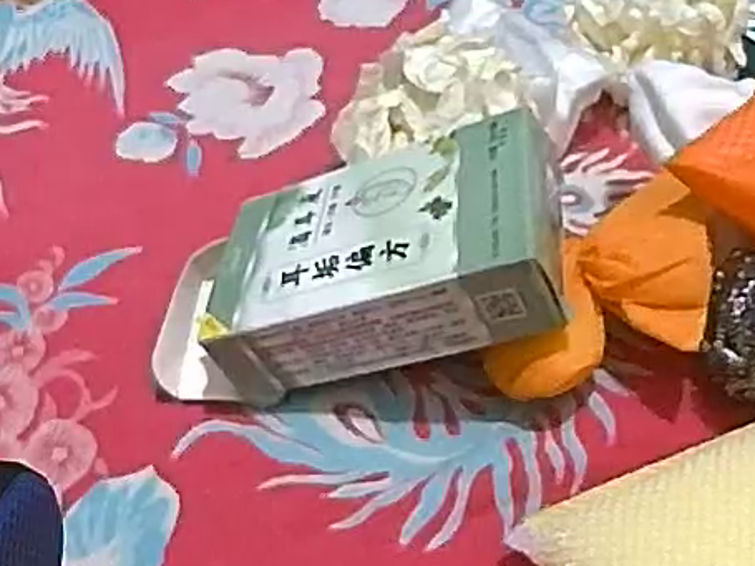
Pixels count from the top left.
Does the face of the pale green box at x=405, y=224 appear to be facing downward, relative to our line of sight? no
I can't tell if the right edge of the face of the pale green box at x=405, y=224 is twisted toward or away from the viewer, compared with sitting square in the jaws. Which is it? toward the viewer
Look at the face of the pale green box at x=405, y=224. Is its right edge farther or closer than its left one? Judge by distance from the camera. closer
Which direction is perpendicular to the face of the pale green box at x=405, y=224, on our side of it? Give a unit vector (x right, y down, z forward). x=-0.41, y=-0.66, z=-0.62
